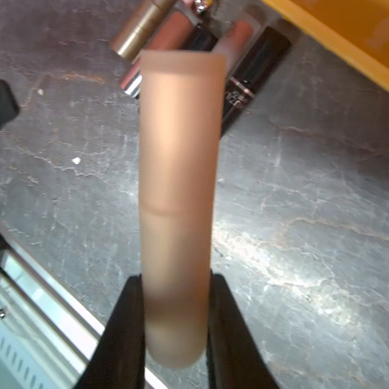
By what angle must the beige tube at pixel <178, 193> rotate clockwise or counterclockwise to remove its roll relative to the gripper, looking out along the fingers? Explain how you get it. Ends: upper <183, 51>; lower <171, 367>
Axis, lower to upper (right, down, forward): [0.06, -0.89, -0.45]
Fingers: [-0.05, -0.62, 0.79]
Result: turn it 2 degrees CCW
